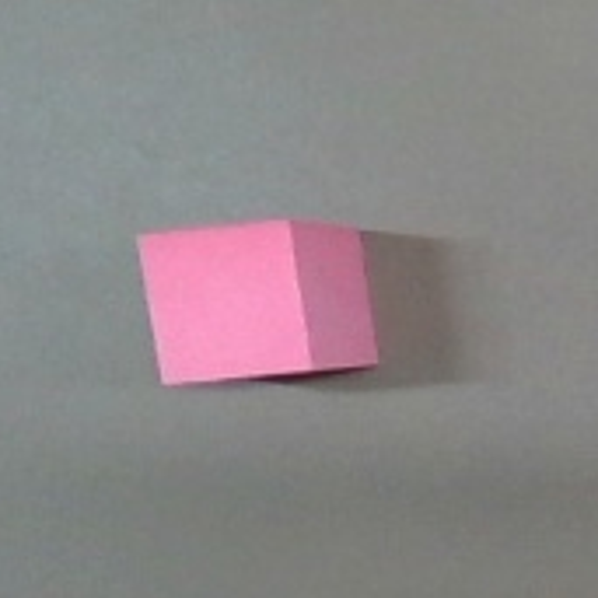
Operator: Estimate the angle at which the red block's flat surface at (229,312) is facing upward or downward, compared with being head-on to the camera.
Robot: 1° downward.
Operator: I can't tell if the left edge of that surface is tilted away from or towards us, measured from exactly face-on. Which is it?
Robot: Away from us.
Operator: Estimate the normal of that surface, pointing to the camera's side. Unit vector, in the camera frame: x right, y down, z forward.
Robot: x=-0.43, y=0.01, z=-0.90
